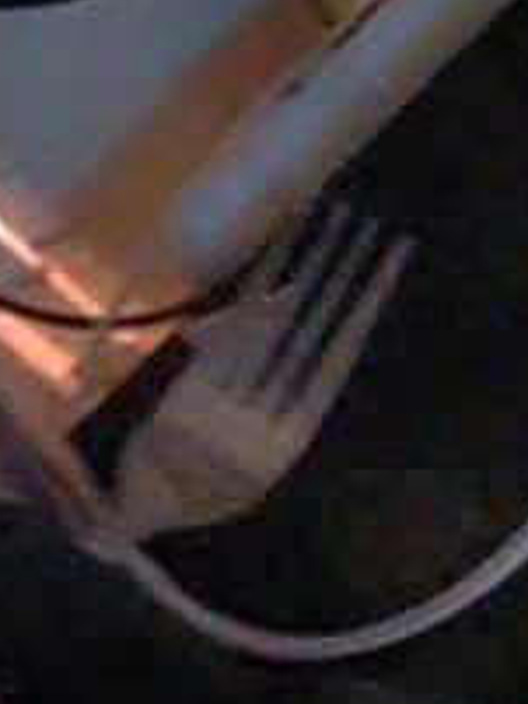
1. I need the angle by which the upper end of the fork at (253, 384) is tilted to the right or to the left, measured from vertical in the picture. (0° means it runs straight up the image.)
34° right.
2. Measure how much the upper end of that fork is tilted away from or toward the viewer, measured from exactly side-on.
4° away.
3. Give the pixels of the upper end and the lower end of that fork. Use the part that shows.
(368, 214) and (145, 543)
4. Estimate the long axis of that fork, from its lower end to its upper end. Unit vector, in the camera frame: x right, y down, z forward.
[0.55, -0.83, 0.10]
